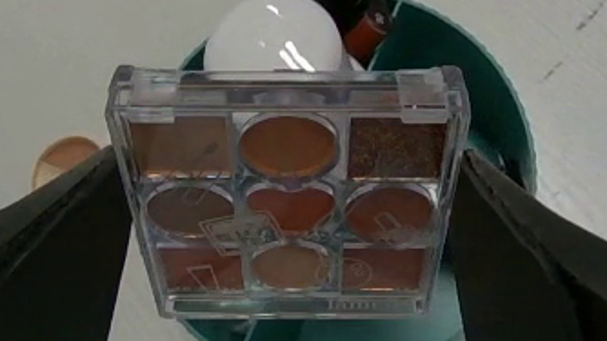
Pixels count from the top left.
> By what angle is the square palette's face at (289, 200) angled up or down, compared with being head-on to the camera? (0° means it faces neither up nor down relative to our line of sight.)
down by 47°
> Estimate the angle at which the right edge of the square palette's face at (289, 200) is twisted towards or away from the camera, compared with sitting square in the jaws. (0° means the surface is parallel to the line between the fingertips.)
0°
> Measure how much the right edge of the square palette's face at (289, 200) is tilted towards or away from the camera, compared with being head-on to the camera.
towards by 3°
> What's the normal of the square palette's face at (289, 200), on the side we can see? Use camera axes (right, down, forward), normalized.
[-0.02, 0.70, -0.72]
